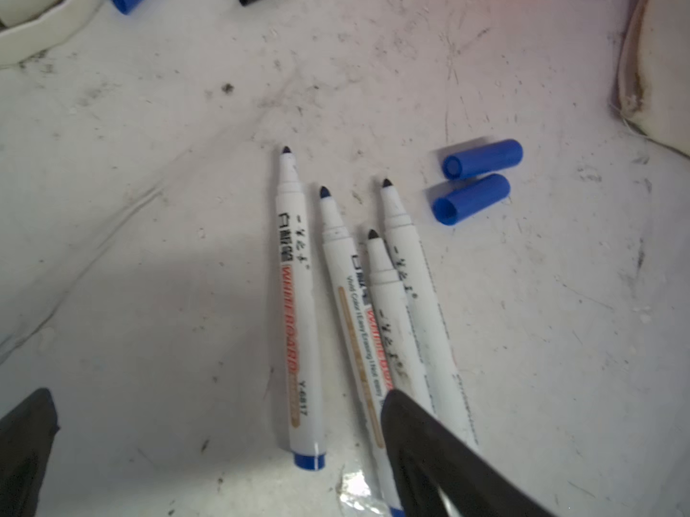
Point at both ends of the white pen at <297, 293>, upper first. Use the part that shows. <286, 146> and <310, 470>
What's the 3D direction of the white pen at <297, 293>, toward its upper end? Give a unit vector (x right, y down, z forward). x=-0.10, y=-0.98, z=0.16
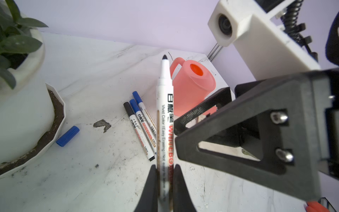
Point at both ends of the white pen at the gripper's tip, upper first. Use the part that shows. <165, 55> and <165, 211>
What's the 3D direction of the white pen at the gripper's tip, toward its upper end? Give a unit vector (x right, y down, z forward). x=-0.01, y=-0.99, z=0.10
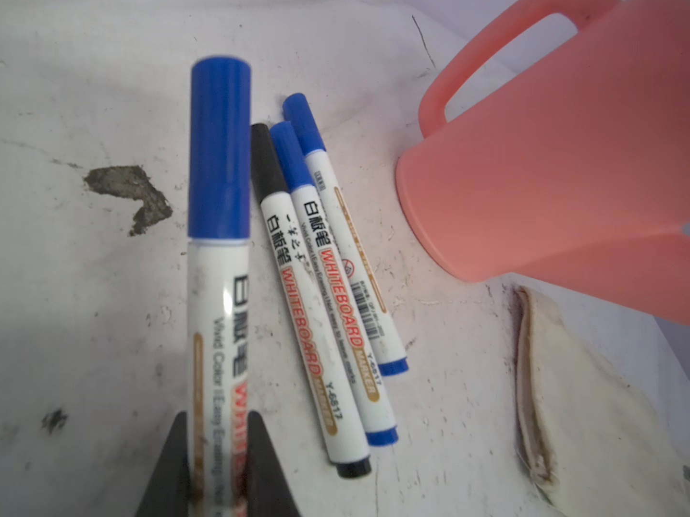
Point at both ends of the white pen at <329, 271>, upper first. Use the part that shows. <279, 123> and <387, 445>
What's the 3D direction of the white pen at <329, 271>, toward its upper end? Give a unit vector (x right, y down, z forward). x=-0.32, y=-0.93, z=0.18
